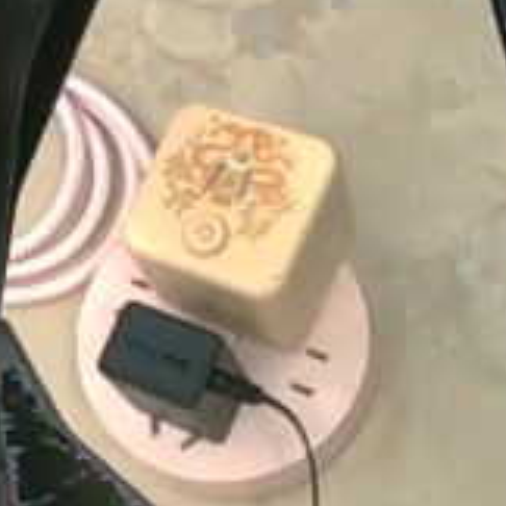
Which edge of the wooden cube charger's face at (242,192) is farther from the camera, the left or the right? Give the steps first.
Normal (right, down, forward): x=-0.17, y=-0.33, z=-0.93
Result: Left

